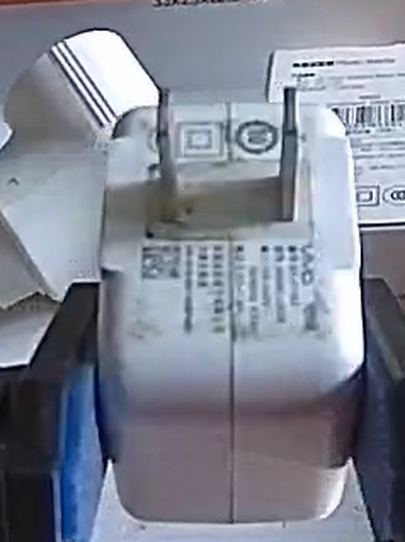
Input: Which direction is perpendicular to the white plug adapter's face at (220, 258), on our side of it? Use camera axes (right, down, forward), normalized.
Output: [-0.01, -0.46, -0.89]
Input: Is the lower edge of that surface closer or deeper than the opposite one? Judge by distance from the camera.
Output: closer
